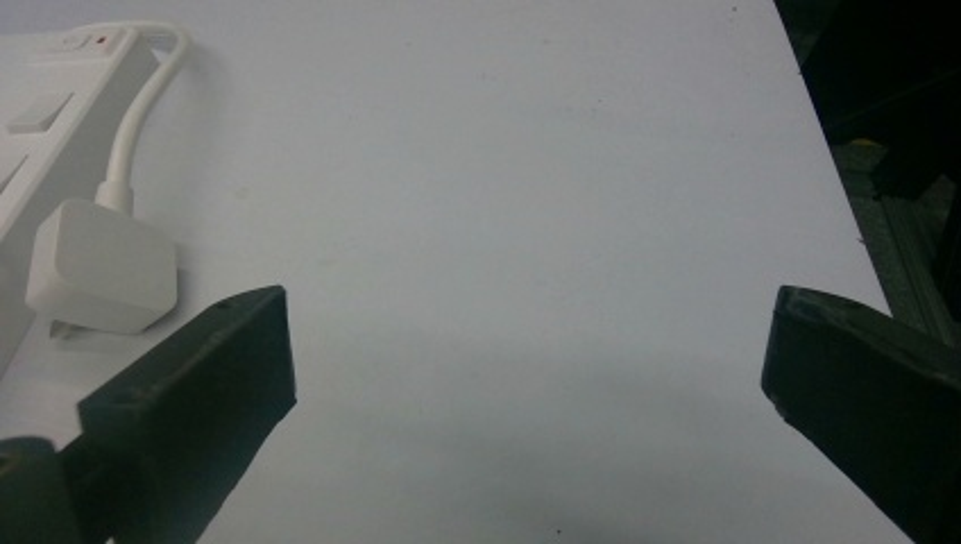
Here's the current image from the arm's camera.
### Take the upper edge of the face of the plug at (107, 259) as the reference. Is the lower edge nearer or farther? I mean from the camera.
Nearer

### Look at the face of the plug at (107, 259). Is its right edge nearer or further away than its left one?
Further away

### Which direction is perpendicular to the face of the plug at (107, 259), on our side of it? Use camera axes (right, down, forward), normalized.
(0.83, -0.48, -0.28)

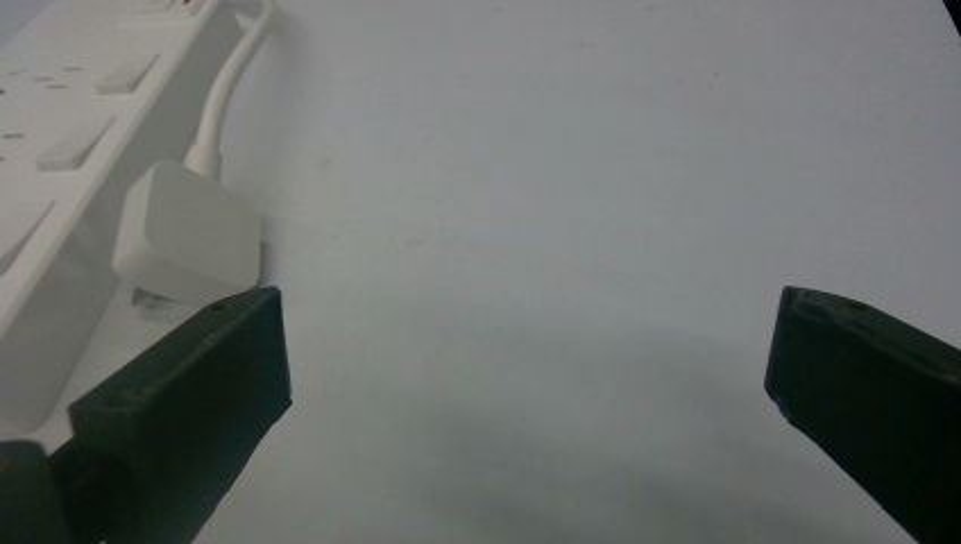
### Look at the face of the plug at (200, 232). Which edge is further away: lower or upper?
Upper

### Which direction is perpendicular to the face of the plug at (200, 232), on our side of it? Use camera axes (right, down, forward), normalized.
(0.82, -0.43, -0.37)

